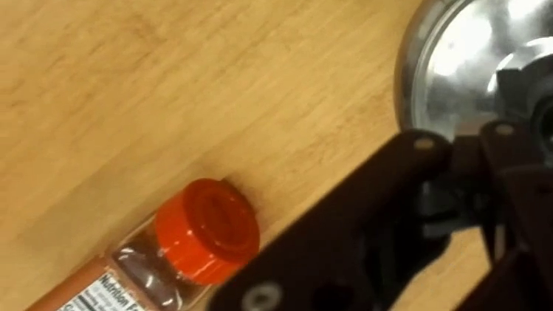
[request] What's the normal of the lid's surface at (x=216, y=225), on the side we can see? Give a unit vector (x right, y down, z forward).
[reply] x=0.65, y=-0.55, z=-0.52
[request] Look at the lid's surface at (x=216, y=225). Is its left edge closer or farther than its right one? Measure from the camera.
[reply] closer
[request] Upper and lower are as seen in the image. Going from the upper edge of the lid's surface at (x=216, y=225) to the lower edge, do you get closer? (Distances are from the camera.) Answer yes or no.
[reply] yes
